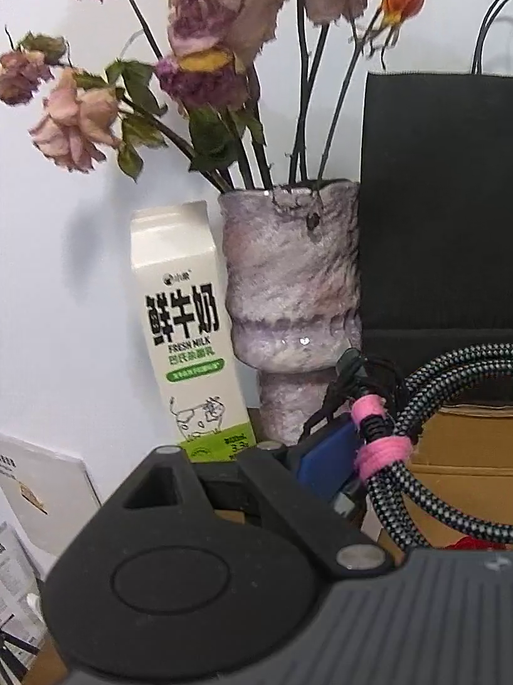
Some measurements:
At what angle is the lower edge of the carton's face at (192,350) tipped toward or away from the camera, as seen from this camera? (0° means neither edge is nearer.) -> 18° away.
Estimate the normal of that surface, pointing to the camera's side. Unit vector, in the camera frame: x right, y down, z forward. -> [0.20, 0.29, -0.93]
